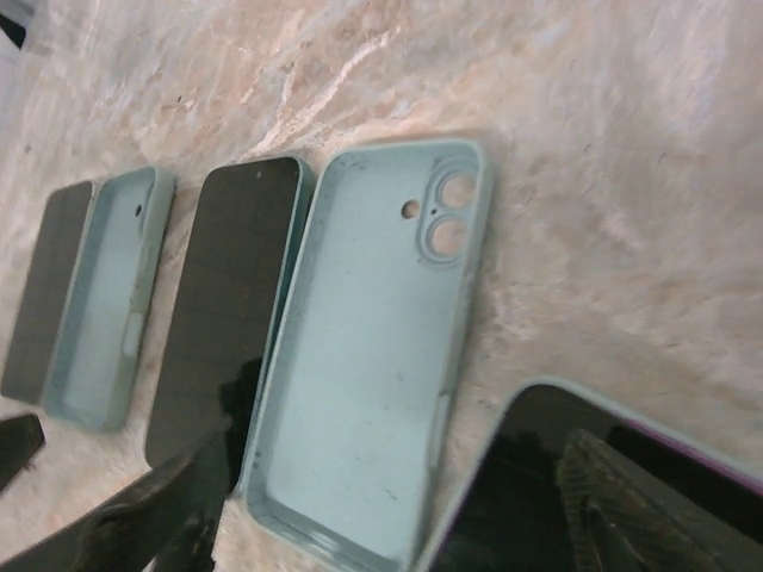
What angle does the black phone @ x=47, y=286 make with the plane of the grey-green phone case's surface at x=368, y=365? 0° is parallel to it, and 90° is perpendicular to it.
0°
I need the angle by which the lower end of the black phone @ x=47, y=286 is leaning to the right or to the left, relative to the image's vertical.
14° to the left
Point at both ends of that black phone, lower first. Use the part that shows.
x=18, y=402 and x=74, y=177
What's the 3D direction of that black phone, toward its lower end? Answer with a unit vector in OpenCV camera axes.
(-0.10, 0.97, -0.20)
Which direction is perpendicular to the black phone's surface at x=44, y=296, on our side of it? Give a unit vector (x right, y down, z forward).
(-0.52, -0.22, -0.82)
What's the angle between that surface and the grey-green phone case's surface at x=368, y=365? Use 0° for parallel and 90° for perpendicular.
0°
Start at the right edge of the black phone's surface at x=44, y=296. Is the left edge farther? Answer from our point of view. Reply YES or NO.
YES
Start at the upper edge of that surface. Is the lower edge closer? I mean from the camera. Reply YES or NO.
YES
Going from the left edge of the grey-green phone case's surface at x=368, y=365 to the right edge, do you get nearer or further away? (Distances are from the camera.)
Nearer
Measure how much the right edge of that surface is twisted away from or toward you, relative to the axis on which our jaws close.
30° toward me
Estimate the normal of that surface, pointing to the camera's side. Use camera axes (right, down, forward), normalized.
(-0.52, -0.22, -0.82)
